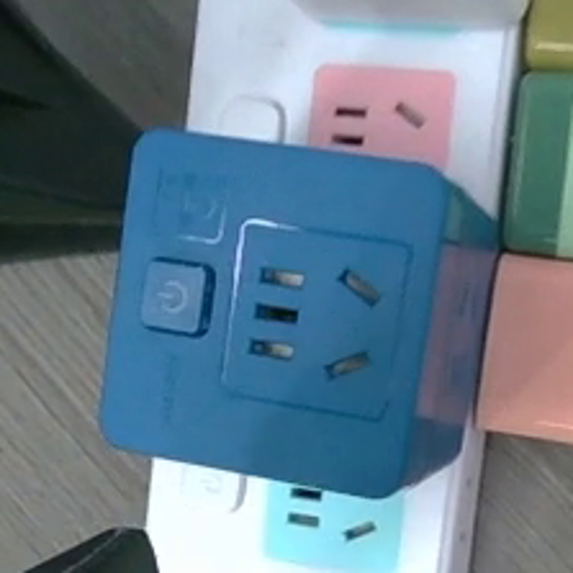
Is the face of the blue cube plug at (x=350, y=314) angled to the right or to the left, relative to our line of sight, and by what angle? 16° left.
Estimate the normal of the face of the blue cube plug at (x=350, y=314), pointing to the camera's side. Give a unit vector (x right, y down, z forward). (-0.34, -0.06, -0.94)
